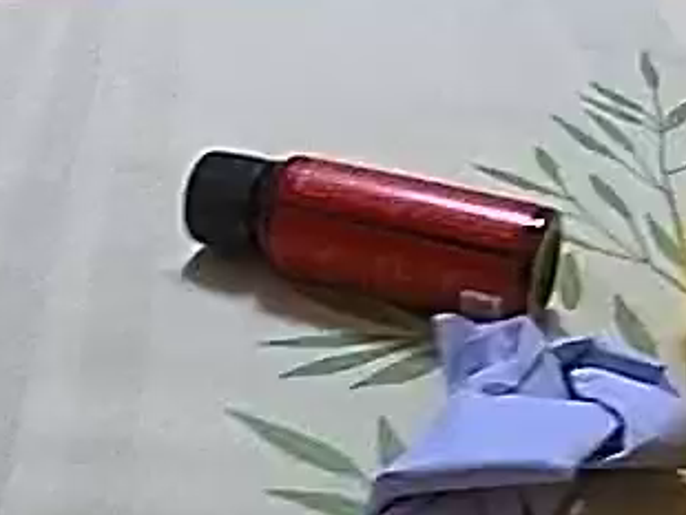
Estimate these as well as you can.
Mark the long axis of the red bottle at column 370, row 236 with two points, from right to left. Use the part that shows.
column 557, row 275 and column 182, row 201
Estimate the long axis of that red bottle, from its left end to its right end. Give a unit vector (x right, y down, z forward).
[0.92, 0.18, -0.34]
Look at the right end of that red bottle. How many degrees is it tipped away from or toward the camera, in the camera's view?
Toward the camera by 19 degrees
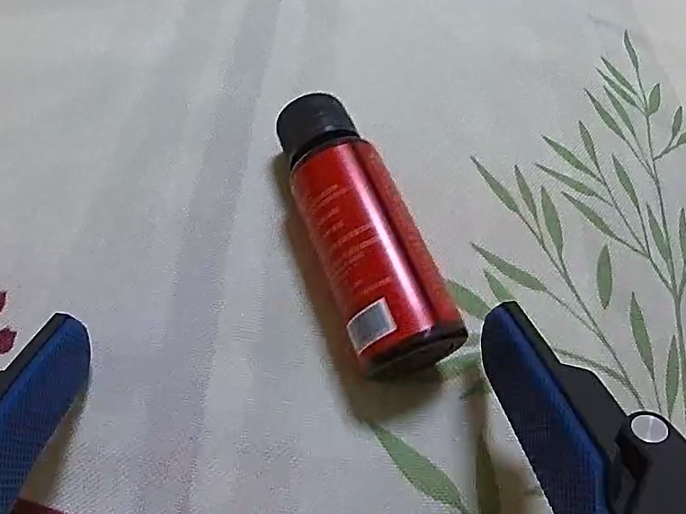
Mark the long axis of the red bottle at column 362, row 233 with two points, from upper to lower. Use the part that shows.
column 303, row 96 and column 417, row 370
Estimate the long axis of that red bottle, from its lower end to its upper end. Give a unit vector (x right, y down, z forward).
[-0.33, -0.85, 0.41]
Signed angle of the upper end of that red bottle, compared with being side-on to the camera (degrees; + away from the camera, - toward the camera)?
28
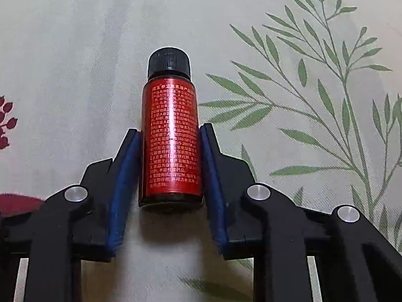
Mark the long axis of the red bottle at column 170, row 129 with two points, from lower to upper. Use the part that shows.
column 171, row 211 and column 168, row 48
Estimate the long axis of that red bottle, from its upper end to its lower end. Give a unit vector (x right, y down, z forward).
[0.07, 0.88, -0.47]
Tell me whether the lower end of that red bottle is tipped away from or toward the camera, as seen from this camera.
Toward the camera
